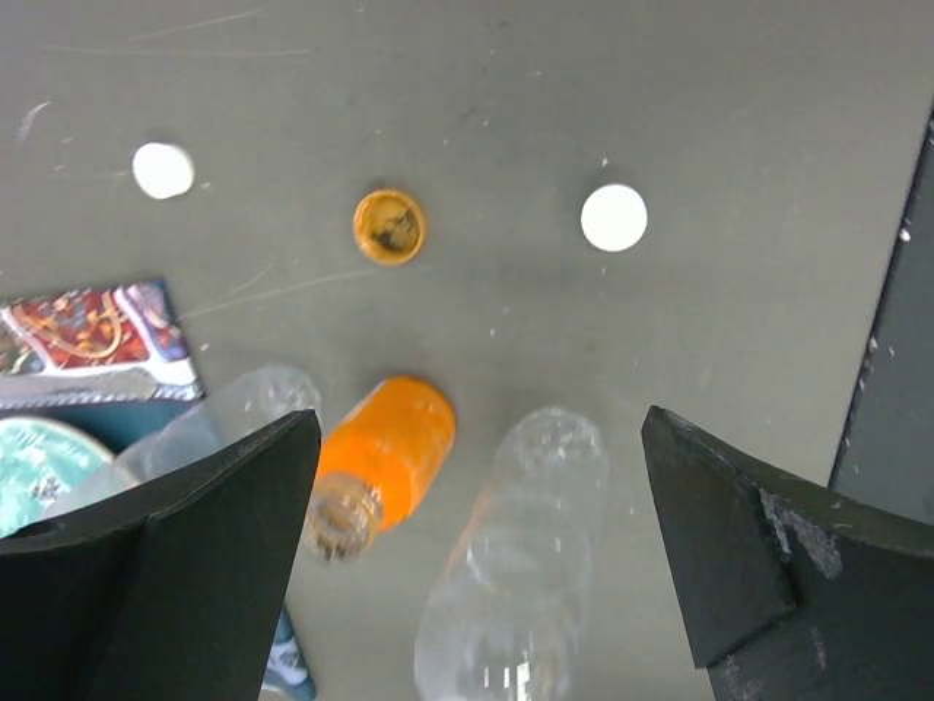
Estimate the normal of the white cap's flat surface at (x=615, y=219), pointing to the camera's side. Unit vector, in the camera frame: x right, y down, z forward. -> x=-0.28, y=0.32, z=-0.91
